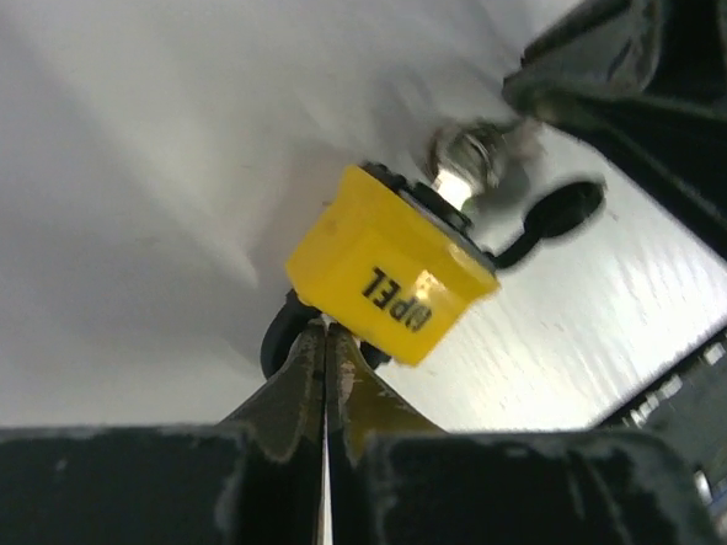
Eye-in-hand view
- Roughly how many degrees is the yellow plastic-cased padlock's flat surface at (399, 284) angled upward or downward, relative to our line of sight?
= Downward by 19 degrees.
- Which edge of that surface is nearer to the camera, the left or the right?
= The left edge.
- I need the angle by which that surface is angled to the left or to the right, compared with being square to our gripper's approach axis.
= To the right by 8 degrees.
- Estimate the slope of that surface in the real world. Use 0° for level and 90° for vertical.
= 7 degrees.
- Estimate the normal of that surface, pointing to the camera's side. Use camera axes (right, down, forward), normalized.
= x=0.17, y=0.30, z=-0.94
